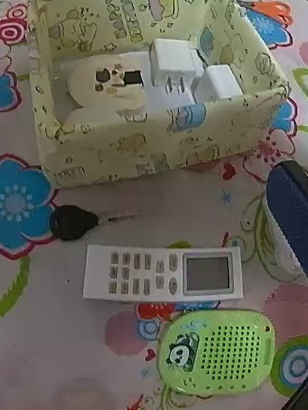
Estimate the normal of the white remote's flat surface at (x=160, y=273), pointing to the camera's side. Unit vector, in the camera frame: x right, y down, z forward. [0.14, -0.35, -0.93]
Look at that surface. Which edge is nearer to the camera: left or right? left
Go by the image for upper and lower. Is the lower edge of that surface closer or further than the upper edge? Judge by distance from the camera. closer
